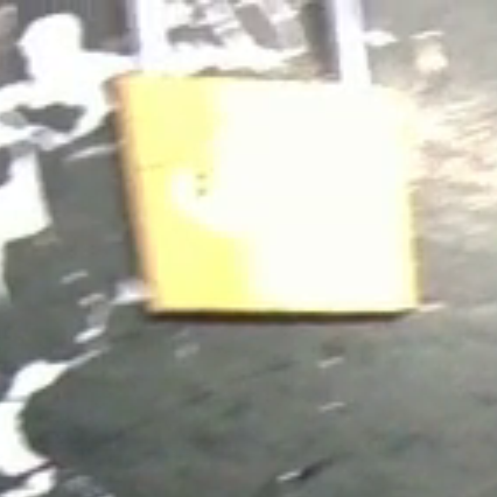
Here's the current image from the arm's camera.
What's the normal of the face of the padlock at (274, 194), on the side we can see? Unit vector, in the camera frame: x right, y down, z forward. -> [0.02, -0.08, -1.00]
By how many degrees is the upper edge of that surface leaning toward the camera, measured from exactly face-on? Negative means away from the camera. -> -6
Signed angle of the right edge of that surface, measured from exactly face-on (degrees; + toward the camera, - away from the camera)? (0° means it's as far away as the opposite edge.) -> -2
